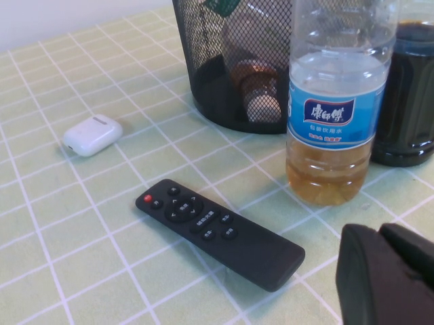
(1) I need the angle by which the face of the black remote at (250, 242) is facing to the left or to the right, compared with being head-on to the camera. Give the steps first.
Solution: Normal (right, down, forward): (-0.17, -0.75, -0.64)
Result: Left by 8 degrees
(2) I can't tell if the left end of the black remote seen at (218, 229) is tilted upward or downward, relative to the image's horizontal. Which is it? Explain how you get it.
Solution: Ends: left (146, 184); right (294, 277)
Result: Up
